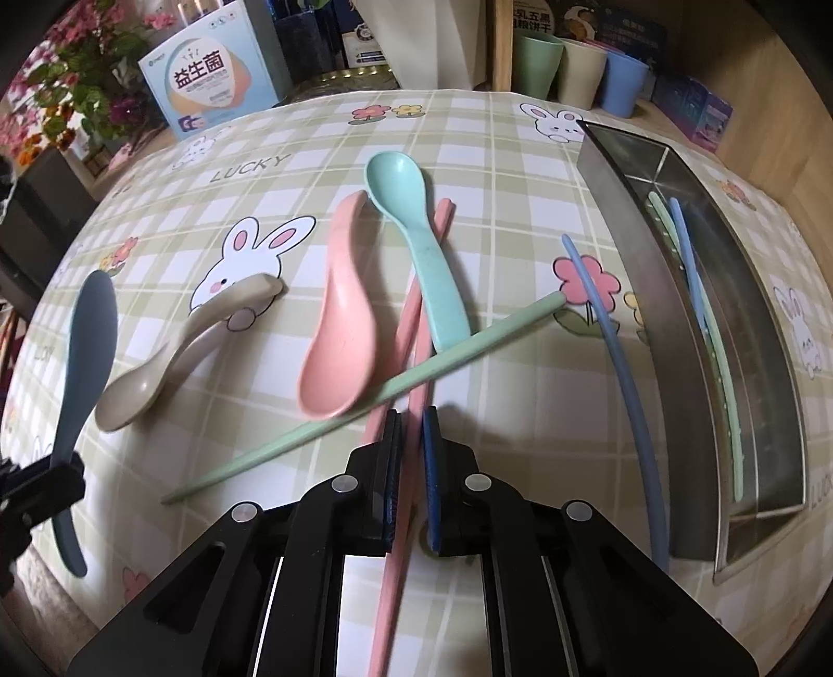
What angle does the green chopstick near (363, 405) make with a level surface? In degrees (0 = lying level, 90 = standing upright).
3 deg

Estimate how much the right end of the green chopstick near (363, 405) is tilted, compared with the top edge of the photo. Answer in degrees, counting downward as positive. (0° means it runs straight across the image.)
-27

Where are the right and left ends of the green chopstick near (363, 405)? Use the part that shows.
(564, 296) and (160, 501)

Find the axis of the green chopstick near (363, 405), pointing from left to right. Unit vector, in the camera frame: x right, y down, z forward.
(0.88, -0.46, 0.11)

